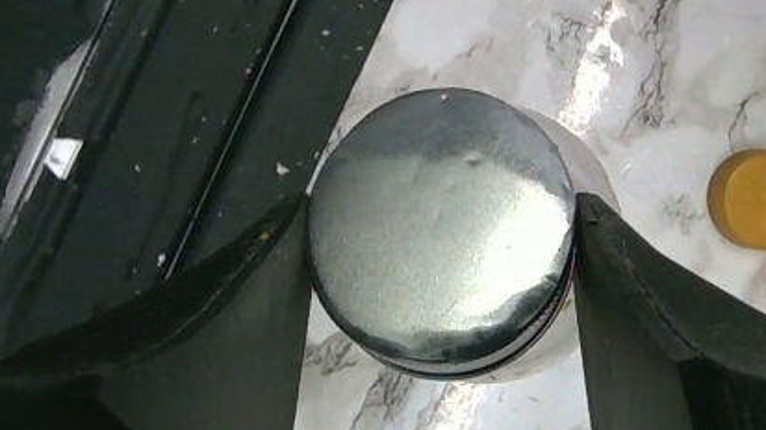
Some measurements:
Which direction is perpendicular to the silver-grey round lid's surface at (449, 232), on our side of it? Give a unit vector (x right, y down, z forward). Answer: x=-0.19, y=-0.18, z=-0.96
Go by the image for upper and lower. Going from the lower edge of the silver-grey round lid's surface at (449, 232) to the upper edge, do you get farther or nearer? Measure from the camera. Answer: farther
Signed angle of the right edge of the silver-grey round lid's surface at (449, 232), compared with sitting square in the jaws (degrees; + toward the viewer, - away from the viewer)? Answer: 4
